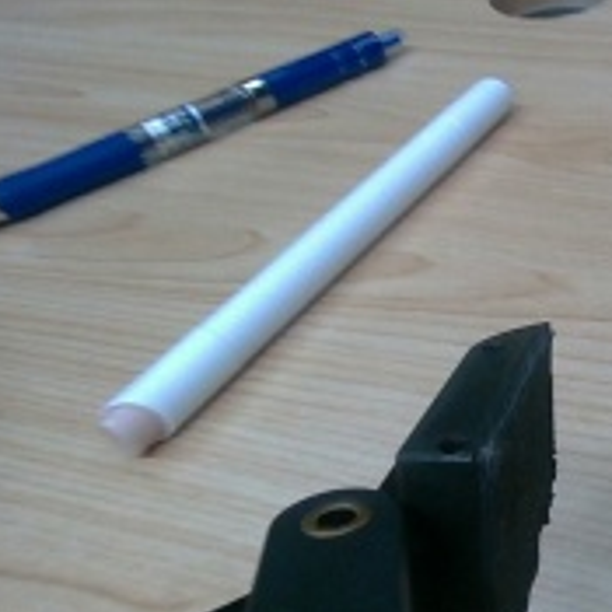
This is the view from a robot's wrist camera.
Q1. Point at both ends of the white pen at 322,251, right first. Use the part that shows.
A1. 506,83 and 115,443

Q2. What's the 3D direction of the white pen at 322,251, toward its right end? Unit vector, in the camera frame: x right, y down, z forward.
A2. [0.63, -0.66, 0.41]

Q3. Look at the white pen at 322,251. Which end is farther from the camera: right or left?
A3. The right end.

